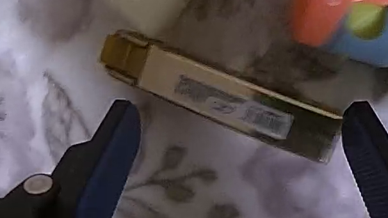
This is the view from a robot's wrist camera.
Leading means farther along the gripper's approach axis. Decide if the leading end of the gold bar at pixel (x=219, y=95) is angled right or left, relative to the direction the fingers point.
Left
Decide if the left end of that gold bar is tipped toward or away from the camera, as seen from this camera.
Away from the camera
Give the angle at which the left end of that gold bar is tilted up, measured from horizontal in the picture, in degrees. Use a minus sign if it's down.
24
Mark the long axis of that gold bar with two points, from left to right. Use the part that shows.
(x=104, y=41) and (x=335, y=143)
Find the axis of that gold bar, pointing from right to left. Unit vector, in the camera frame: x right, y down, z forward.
x=-0.89, y=-0.41, z=0.18
